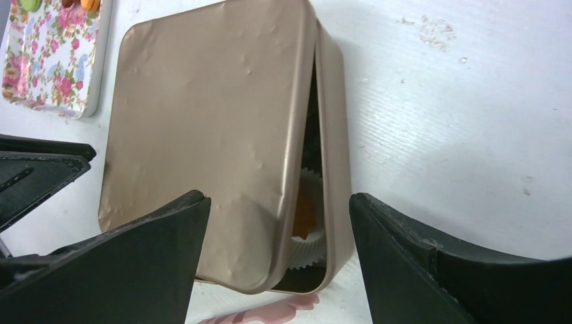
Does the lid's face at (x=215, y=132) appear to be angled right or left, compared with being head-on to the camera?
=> left
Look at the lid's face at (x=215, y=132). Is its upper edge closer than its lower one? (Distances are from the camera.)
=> no
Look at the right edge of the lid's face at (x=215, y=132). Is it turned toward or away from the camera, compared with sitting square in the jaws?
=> toward
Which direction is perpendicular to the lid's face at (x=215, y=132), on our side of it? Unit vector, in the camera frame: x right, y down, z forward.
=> (-0.47, -0.08, -0.88)
